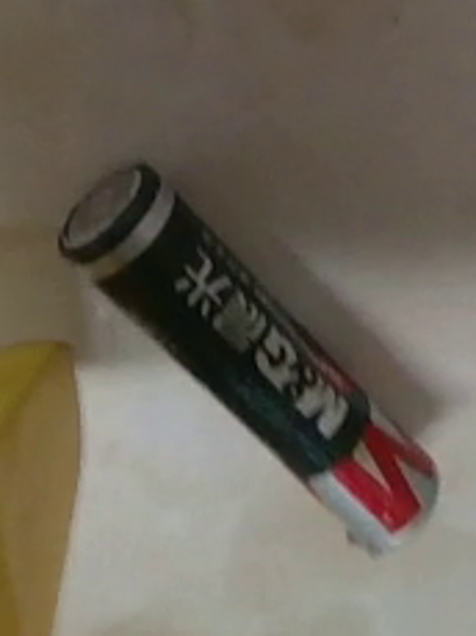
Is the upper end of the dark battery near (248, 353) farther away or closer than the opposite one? Closer
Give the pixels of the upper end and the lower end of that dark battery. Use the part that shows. (90, 190) and (418, 526)
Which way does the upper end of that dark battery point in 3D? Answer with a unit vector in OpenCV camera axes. [-0.61, -0.61, -0.50]
